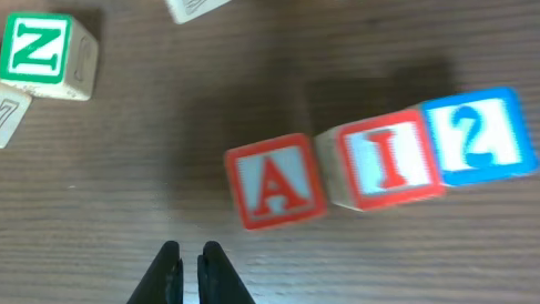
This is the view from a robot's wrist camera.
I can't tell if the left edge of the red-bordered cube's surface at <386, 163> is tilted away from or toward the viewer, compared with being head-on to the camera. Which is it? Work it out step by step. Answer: Normal (right, down, forward): x=0.11, y=-0.06, z=-0.99
Result: Toward.
